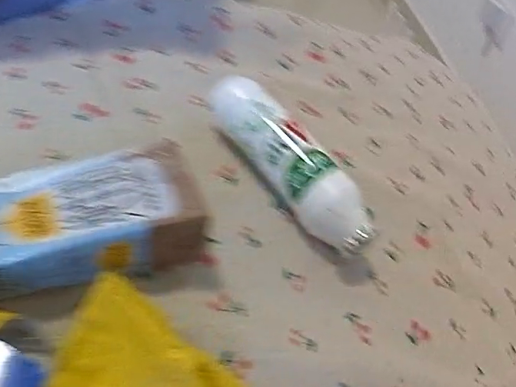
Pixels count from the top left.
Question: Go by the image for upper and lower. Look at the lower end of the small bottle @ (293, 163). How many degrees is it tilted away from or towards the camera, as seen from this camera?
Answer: 20 degrees towards the camera

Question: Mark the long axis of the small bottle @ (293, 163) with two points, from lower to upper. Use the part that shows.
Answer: (361, 251) and (216, 84)

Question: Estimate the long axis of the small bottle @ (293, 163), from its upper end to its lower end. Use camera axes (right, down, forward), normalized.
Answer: [0.61, 0.72, -0.33]

